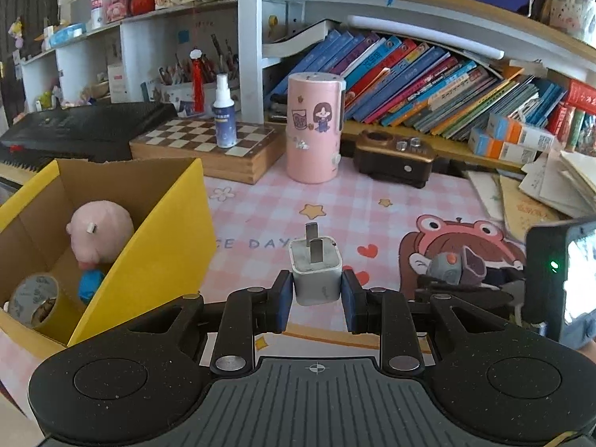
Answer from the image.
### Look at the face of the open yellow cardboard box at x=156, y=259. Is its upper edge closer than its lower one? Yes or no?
yes

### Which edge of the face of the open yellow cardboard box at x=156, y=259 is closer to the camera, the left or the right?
left

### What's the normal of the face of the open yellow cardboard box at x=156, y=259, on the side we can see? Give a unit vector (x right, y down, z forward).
(0.99, 0.08, -0.09)

